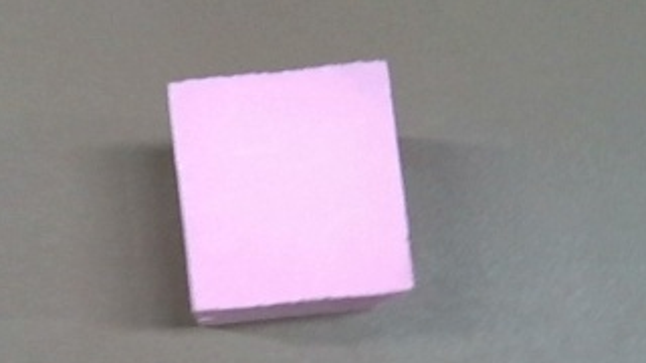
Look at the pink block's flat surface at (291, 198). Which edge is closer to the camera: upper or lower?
lower
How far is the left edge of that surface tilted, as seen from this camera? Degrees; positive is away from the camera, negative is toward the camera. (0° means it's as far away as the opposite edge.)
-4
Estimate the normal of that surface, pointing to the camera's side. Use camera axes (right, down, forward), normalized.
x=0.11, y=-0.24, z=-0.97
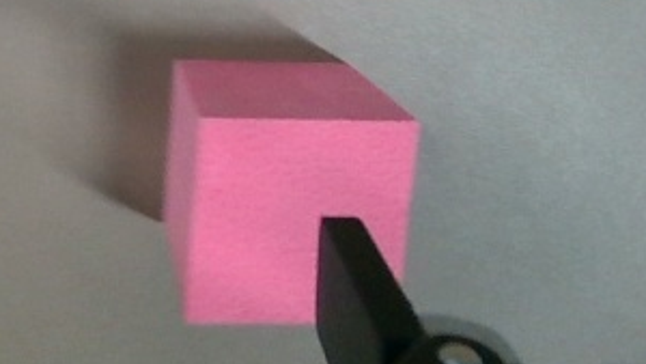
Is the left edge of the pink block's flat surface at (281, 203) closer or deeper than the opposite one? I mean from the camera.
closer
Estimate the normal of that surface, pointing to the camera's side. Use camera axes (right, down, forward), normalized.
x=0.26, y=0.39, z=-0.89
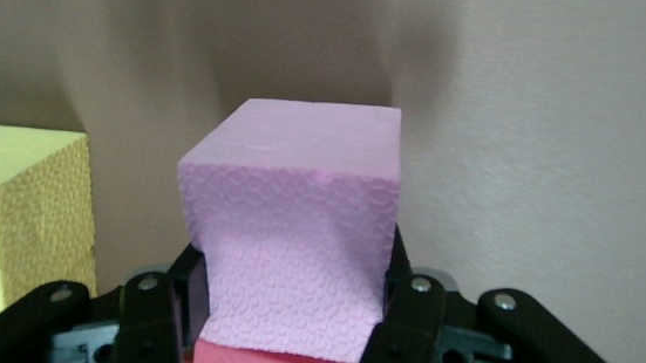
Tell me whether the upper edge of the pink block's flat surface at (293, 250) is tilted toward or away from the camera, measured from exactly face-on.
toward
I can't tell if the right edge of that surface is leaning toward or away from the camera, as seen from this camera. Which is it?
toward
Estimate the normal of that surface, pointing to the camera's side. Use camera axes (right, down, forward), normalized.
x=-0.14, y=0.47, z=-0.87
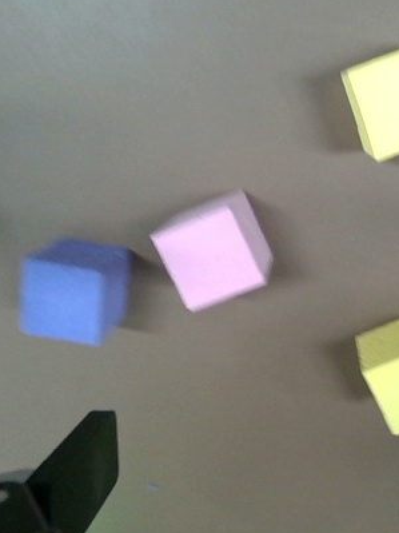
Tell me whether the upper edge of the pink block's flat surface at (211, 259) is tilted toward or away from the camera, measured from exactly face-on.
toward
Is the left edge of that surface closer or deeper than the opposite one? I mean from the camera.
deeper
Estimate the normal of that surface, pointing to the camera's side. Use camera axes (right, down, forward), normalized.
x=-0.21, y=0.32, z=-0.92
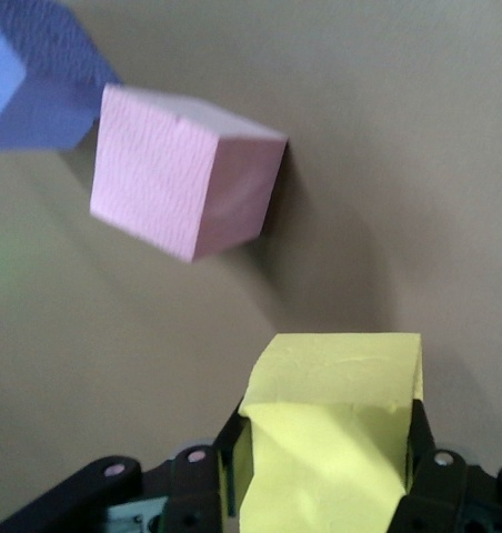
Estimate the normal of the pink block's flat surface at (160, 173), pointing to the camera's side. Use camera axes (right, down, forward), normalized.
x=-0.49, y=0.27, z=-0.83
